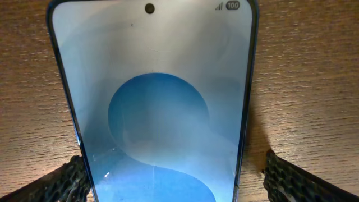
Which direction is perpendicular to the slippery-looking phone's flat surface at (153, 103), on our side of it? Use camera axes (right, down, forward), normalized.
x=0.01, y=0.32, z=-0.95
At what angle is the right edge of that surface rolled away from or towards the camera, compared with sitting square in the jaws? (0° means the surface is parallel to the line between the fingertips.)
away from the camera by 1°
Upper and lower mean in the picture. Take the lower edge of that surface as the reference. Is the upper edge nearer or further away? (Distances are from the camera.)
nearer
